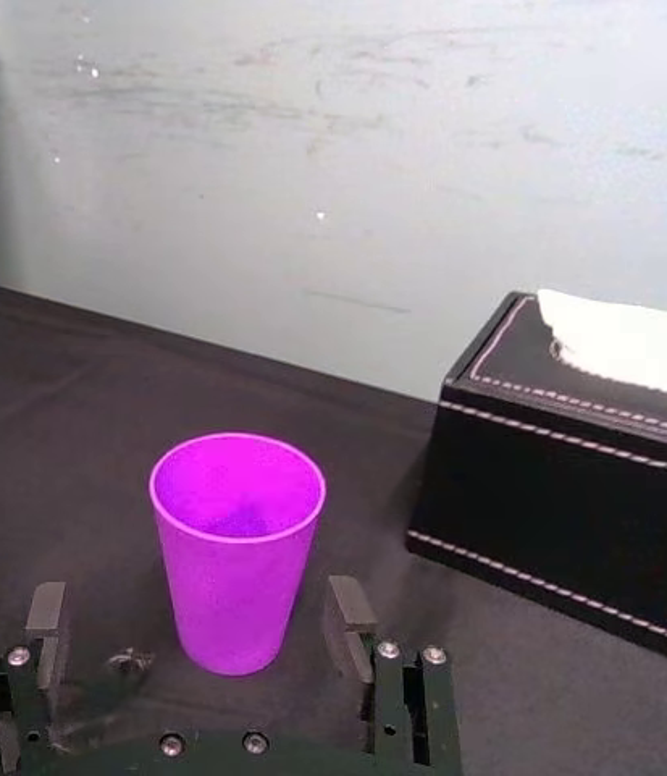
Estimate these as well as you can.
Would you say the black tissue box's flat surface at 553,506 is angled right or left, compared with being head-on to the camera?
left

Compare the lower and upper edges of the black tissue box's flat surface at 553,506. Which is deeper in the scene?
lower

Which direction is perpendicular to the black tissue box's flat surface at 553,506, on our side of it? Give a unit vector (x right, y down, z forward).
[-0.40, 0.41, -0.82]

